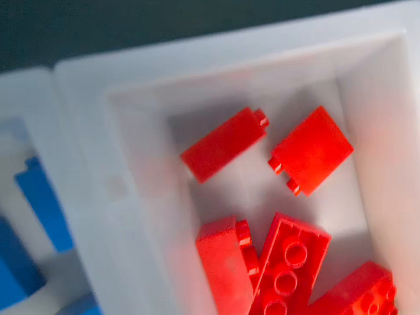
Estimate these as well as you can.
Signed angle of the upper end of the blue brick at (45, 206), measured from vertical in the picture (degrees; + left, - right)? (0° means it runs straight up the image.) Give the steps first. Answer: Ends: upper (23, 159); lower (66, 250)
Result: 25
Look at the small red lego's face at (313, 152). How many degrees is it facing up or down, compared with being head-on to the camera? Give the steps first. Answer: Normal (right, down, forward): x=-0.13, y=0.02, z=-0.99
Result: 0 degrees.
